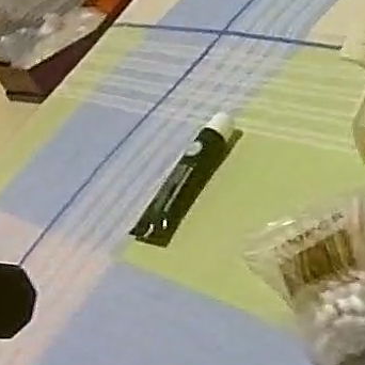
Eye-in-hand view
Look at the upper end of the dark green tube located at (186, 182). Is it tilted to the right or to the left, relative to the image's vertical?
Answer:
to the right
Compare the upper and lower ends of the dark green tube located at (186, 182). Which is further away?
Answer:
the upper end
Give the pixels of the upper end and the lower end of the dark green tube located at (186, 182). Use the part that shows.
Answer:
(229, 118) and (144, 247)
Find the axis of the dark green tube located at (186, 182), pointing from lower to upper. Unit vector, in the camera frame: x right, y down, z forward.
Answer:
[0.53, -0.78, 0.34]
